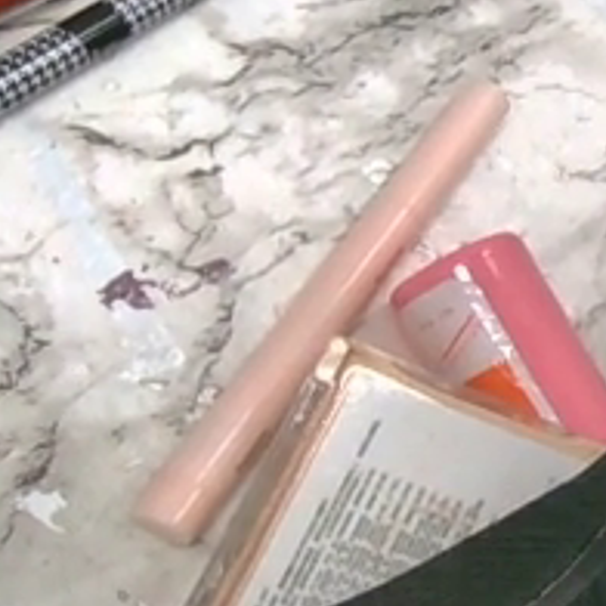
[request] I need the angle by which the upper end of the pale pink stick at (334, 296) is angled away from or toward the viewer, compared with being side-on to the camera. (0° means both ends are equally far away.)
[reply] 25° away from the viewer.
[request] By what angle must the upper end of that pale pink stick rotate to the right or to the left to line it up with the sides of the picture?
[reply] Turn it 37° to the left.
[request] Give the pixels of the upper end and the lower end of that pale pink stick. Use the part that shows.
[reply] (495, 87) and (153, 533)
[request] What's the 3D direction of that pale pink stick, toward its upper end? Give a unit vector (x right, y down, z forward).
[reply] x=0.52, y=-0.76, z=0.39
